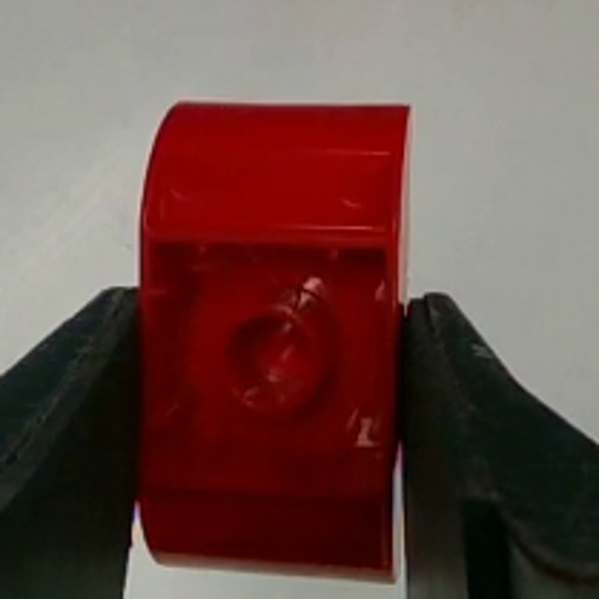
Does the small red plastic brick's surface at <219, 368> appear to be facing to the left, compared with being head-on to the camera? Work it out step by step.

Normal (right, down, forward): x=-0.11, y=0.17, z=-0.98
Result: yep

